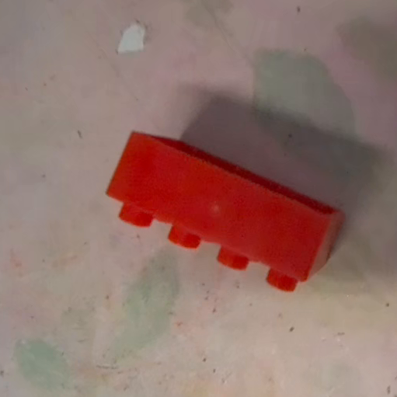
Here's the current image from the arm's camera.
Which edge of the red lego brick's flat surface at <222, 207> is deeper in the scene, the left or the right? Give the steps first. Normal (right, down, forward): x=-0.27, y=0.03, z=-0.96
Result: left
